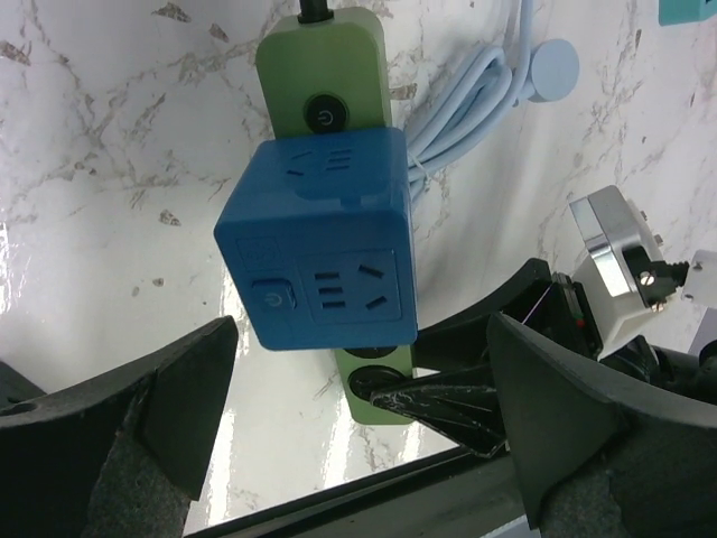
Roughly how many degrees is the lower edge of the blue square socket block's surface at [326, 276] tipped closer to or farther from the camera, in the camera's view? 38° farther
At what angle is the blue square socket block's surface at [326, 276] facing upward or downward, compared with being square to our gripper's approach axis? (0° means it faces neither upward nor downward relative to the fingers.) 13° up
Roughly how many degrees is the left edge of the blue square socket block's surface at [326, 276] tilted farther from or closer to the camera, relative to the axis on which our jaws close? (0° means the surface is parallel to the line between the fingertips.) 2° farther
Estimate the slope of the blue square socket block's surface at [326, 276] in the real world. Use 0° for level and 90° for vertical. 35°
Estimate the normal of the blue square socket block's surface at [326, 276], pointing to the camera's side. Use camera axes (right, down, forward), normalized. x=-0.04, y=0.60, z=-0.80
